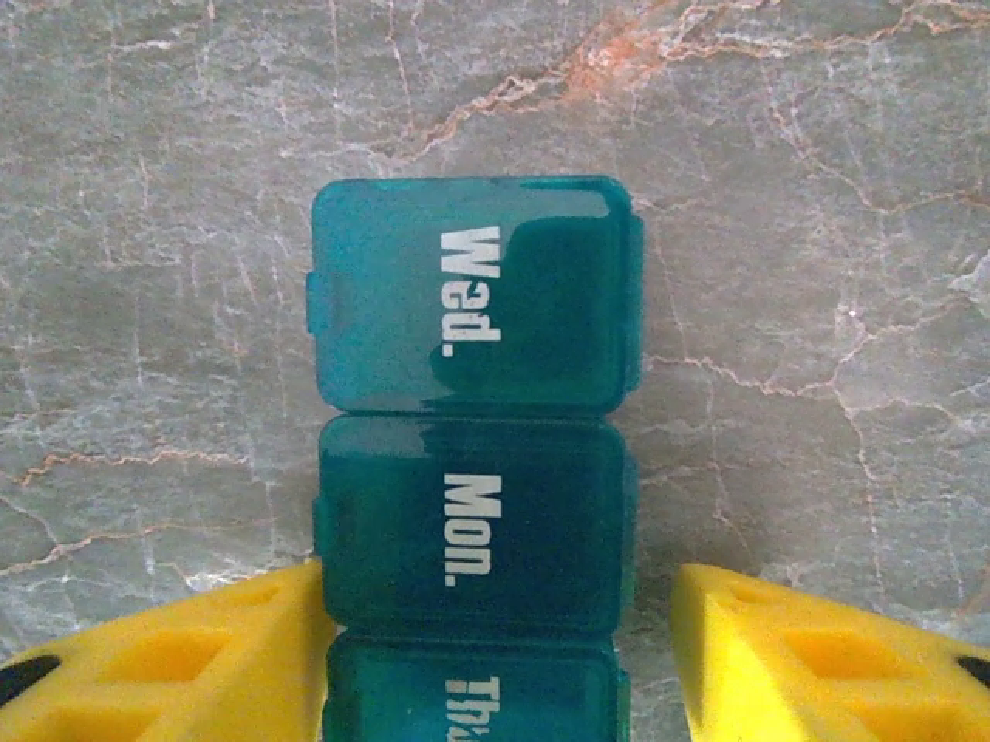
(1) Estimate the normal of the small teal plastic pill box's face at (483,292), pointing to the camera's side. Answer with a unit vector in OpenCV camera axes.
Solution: (-0.09, 0.14, -0.99)
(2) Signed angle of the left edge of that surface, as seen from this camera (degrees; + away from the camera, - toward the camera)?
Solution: 6
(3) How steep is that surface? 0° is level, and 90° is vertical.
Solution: 2°.
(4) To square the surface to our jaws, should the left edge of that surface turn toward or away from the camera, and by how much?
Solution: Turn it toward the camera by 4°.
